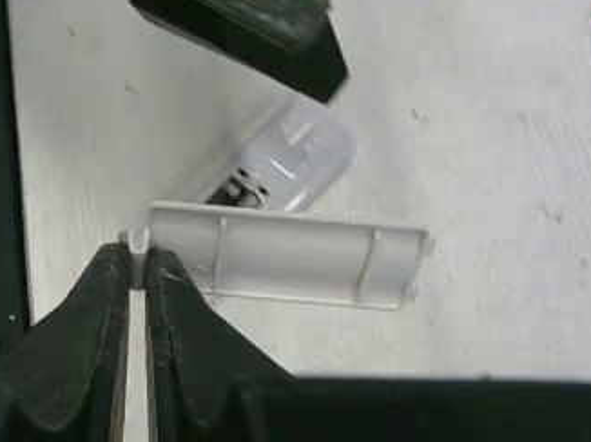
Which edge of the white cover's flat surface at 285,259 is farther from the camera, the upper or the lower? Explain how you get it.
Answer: Normal (right, down, forward): (0.07, 0.61, -0.79)
Result: the lower edge
